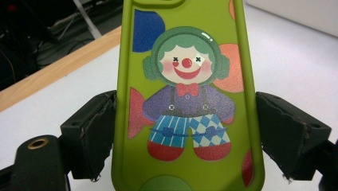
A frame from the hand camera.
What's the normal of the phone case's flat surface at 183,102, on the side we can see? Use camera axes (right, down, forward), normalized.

[0.01, -0.23, -0.97]

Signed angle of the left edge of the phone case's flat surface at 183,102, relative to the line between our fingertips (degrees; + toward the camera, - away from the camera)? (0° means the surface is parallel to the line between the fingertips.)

1

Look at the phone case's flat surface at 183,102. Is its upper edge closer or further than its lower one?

further

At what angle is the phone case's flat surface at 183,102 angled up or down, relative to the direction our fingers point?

up by 31 degrees

